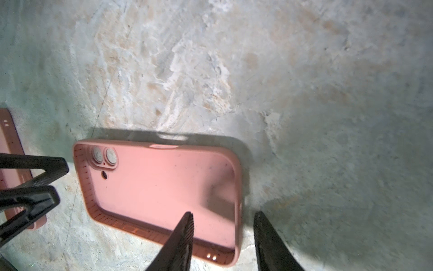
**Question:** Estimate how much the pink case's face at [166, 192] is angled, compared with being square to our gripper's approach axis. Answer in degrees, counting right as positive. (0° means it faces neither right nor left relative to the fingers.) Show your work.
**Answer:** Normal (right, down, forward): [-0.37, 0.21, -0.90]
Fingers: [0.02, -0.46, 0.89]
Result: -21

